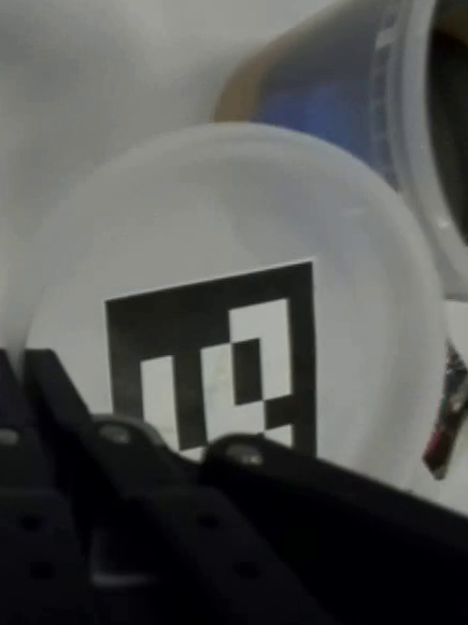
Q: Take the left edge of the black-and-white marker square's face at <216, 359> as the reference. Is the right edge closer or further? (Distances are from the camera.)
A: further
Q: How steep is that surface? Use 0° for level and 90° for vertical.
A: 16°
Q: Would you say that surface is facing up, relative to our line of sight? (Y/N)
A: N
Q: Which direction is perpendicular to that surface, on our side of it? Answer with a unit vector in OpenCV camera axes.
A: (0.51, 0.16, -0.84)
